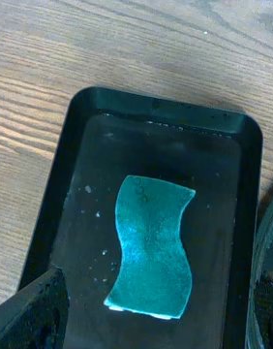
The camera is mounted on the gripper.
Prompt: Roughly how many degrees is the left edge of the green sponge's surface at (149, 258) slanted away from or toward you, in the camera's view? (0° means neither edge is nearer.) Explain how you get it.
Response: Normal (right, down, forward): [-0.04, -0.31, -0.95]
Result: 0°

